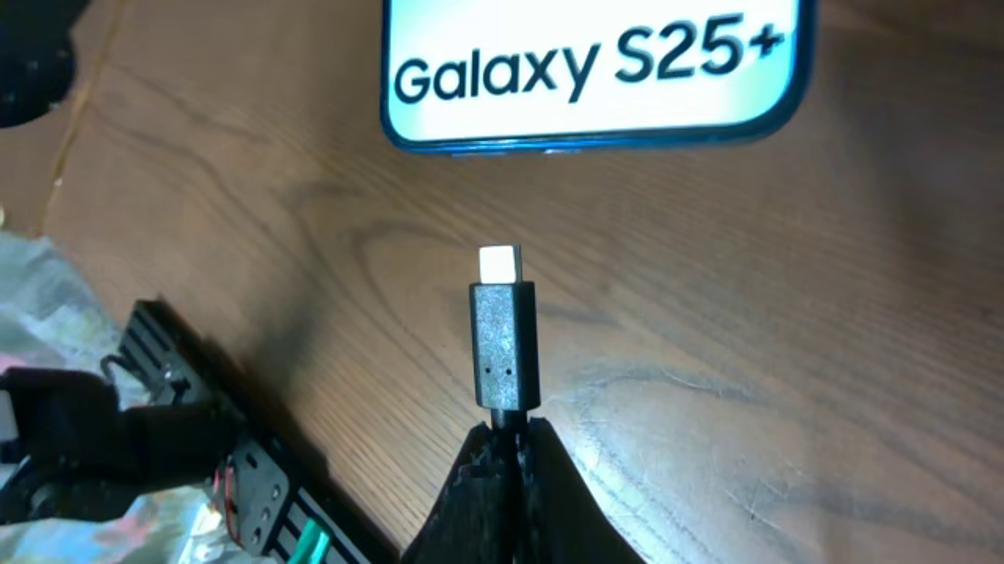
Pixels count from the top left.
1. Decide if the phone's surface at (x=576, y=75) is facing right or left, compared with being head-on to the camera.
left
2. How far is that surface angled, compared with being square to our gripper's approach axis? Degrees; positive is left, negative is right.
28
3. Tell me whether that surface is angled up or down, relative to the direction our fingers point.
up
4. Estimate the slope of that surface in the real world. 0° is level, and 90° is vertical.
7 degrees
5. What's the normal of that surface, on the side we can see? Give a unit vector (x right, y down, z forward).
(-0.43, -0.03, -0.90)
